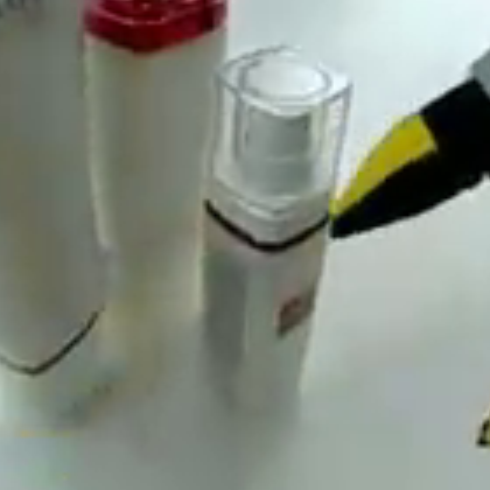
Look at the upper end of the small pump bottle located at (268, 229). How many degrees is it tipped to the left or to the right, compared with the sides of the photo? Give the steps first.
Ends: upper (292, 50); lower (245, 408)
Result: 7 degrees right
